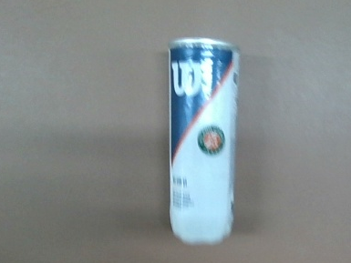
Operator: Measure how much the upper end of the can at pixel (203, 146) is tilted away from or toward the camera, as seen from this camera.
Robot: 7° toward
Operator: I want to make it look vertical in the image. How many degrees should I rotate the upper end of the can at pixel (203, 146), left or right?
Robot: Turn it 1° left
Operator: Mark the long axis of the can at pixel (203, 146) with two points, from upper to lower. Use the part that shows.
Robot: (205, 38) and (201, 243)
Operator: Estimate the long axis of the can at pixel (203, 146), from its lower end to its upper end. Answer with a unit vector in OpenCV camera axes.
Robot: [0.02, -1.00, -0.08]
